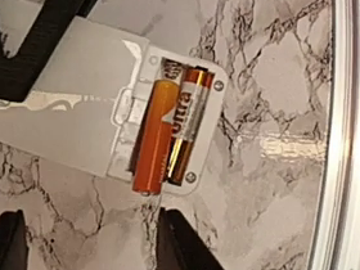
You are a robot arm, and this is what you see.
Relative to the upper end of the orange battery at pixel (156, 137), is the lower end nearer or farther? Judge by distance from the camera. Nearer
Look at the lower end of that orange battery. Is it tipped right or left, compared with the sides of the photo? Left
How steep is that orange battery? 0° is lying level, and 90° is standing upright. 11°
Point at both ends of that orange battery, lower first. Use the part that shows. (145, 193) and (167, 80)
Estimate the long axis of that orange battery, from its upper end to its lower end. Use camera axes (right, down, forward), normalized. (-0.16, 0.96, -0.21)
